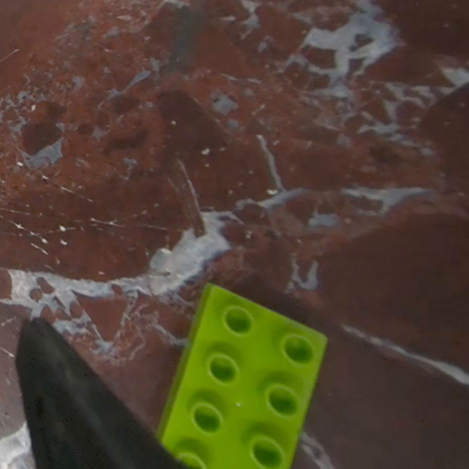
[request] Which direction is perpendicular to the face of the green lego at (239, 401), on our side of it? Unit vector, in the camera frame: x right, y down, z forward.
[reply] [0.25, -0.03, -0.97]
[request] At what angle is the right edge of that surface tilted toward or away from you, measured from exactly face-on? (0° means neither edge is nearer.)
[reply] 13° away
